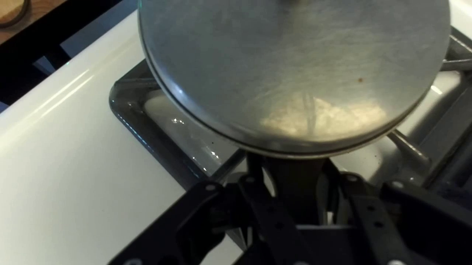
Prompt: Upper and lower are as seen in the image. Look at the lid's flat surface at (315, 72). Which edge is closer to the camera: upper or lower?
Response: the lower edge

